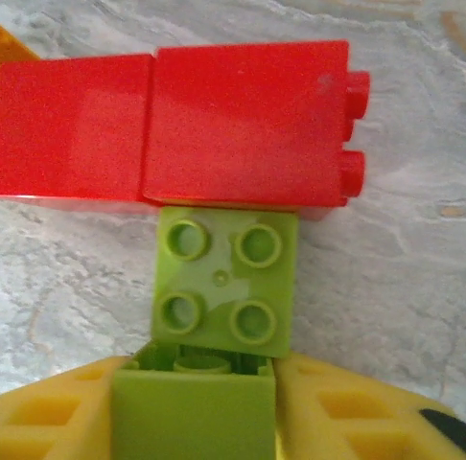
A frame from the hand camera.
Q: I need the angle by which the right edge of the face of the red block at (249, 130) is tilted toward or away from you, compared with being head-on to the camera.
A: Toward me by 5°
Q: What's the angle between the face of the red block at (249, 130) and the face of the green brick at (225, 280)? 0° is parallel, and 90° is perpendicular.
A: 2°
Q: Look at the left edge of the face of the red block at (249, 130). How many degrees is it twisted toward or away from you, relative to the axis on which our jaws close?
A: Away from me by 13°
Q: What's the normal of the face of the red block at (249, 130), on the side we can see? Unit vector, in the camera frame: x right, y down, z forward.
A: x=-0.13, y=-0.05, z=-0.99
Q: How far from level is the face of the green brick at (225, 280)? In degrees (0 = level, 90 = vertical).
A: 1°
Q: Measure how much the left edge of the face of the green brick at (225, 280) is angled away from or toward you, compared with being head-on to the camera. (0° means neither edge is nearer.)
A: Away from me by 8°
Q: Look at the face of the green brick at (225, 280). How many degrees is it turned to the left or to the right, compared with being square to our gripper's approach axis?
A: To the left by 14°
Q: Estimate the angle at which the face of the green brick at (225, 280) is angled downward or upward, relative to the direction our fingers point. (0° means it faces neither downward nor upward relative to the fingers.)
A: Upward by 30°
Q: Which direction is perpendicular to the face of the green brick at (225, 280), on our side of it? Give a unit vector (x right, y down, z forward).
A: x=-0.12, y=-0.08, z=-0.99
